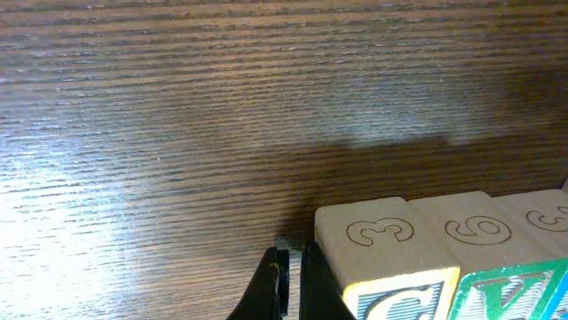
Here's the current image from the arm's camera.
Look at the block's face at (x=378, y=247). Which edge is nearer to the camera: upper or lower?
the lower edge

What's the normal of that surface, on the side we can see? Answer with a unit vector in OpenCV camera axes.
[-0.08, -0.86, -0.51]

